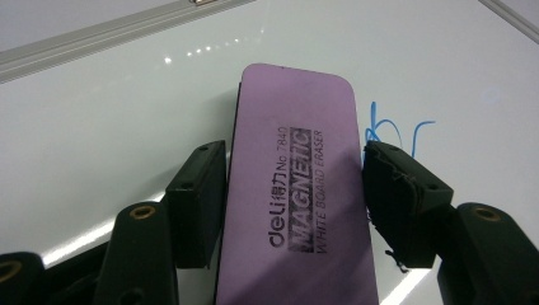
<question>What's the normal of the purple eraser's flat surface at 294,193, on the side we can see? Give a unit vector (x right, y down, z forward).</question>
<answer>[0.12, -0.43, -0.89]</answer>
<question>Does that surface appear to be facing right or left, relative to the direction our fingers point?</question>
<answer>right</answer>
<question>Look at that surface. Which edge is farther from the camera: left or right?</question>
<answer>right</answer>
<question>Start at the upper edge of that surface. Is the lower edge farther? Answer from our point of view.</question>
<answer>no</answer>
